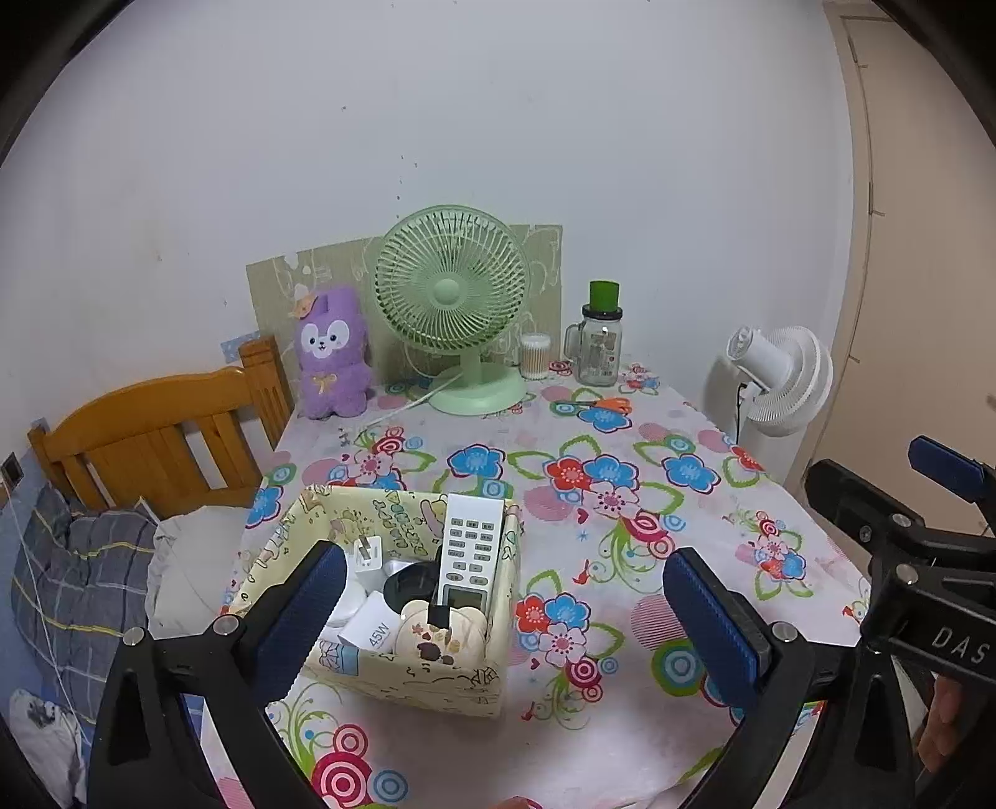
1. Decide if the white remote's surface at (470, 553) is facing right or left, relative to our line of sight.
Left.
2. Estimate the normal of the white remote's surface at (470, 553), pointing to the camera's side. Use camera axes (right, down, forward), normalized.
[-0.11, -0.18, -0.98]
